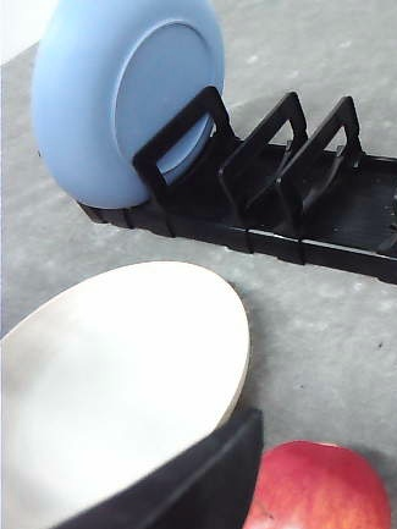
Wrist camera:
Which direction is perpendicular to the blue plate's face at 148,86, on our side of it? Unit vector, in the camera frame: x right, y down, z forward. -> (0.78, 0.39, -0.48)
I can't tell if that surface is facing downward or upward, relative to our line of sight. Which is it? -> Downward
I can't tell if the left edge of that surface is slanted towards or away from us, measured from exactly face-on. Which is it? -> Towards us
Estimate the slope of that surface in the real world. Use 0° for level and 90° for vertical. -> 73 degrees
